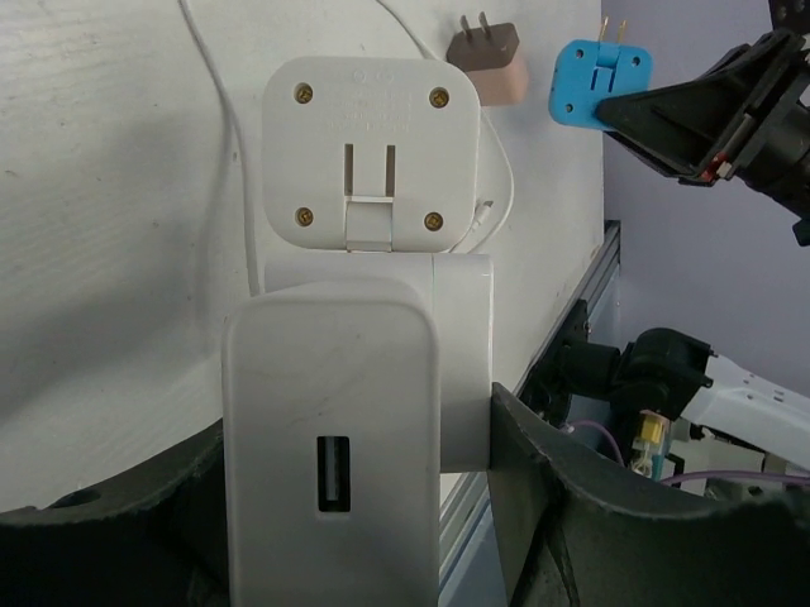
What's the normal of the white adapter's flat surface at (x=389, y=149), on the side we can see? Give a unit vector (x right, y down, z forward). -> [-0.01, 0.08, -1.00]
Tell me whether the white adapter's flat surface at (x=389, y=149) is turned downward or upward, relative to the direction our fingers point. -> upward
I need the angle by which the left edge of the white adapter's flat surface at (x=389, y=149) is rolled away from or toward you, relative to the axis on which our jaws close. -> away from me by 1 degree
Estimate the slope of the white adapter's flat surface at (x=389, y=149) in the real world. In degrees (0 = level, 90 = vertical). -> 56 degrees
